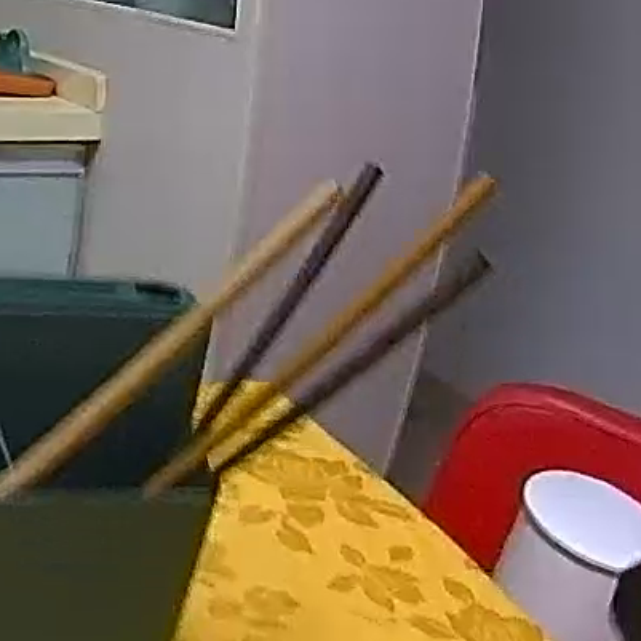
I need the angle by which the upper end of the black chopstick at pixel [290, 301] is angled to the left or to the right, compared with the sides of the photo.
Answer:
right by 33 degrees
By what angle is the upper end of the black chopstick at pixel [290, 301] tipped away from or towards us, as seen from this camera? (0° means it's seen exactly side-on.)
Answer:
away by 7 degrees
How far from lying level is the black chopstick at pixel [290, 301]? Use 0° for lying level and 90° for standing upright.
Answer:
57 degrees
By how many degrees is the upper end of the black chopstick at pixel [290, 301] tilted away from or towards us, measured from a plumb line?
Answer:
away by 25 degrees
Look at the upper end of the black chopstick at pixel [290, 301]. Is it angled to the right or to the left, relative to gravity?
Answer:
right
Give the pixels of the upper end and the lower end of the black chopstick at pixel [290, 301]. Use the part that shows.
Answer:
[377, 163] and [197, 435]
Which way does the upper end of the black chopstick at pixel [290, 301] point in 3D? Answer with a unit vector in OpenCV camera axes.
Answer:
[0.58, -0.81, 0.13]
